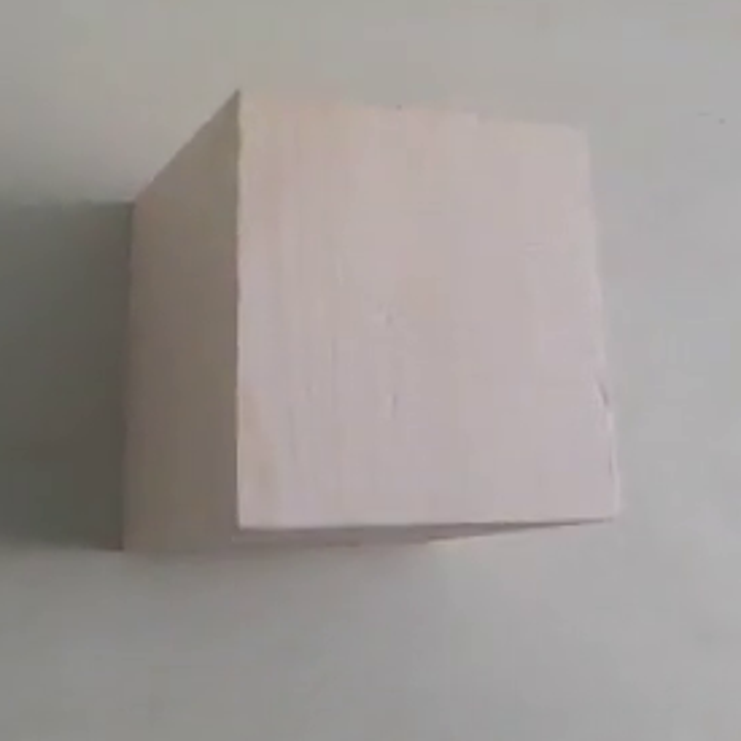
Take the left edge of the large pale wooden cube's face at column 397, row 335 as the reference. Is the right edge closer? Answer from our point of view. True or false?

false

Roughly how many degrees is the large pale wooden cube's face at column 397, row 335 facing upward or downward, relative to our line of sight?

13 deg upward

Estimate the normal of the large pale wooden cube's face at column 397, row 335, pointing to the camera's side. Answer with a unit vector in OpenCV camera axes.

(0.41, -0.18, -0.90)

